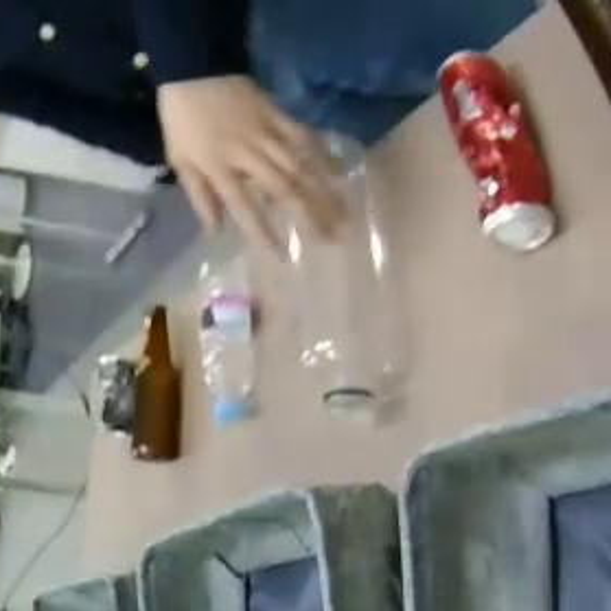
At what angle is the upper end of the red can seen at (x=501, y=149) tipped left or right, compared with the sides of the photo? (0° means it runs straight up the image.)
left by 19°
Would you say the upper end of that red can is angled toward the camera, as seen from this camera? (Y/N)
N
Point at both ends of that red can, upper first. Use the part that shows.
(x=464, y=51) and (x=531, y=249)
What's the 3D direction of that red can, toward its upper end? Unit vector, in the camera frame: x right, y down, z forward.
[-0.10, -0.91, 0.40]
